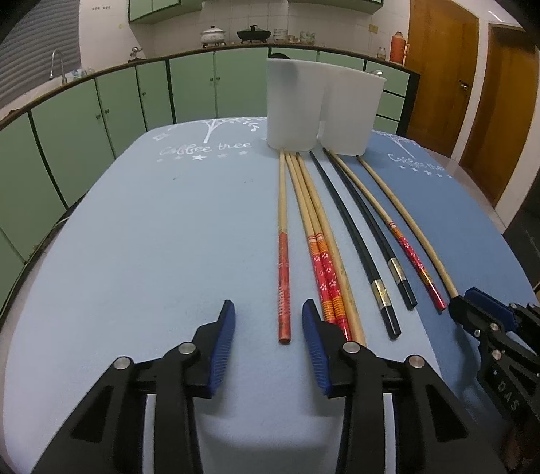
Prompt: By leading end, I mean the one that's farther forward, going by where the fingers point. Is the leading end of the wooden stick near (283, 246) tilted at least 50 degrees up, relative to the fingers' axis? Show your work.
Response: Ends: upper (281, 148); lower (284, 344)
Axis, lower to upper (right, down, forward): x=0.03, y=-0.71, z=0.71
Fingers: x=-0.02, y=-0.22, z=0.98
Result: No

